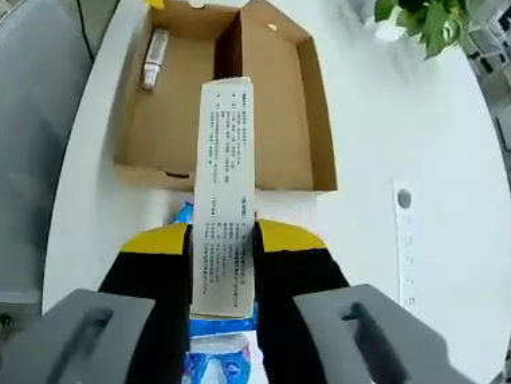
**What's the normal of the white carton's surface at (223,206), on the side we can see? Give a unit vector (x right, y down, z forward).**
x=0.00, y=-0.17, z=-0.98

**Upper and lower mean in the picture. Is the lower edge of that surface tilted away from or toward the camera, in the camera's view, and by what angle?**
toward by 7 deg

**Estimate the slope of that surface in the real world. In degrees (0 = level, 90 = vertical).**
17 deg

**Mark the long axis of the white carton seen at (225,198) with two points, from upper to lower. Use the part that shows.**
(226,77) and (222,316)

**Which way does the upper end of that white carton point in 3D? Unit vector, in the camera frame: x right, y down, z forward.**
x=-0.02, y=-0.98, z=0.17

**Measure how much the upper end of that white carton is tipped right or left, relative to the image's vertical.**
right by 1 deg

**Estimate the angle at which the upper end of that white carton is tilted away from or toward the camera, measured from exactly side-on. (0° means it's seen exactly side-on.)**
away by 11 deg

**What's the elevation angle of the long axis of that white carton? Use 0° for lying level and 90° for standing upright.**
3 deg

